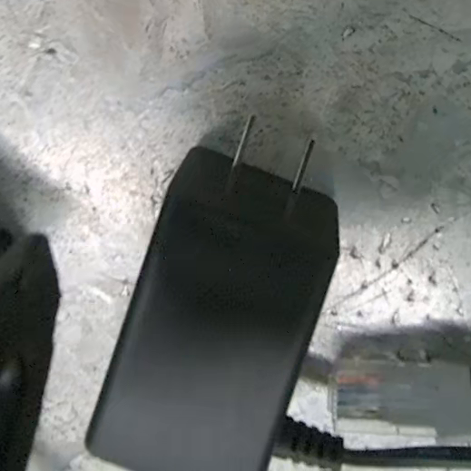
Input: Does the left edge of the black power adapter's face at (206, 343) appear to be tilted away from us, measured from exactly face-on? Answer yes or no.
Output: Yes
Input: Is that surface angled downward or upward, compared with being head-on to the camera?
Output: Down
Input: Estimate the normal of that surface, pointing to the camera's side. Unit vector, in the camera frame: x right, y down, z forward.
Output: x=-0.12, y=0.43, z=-0.89
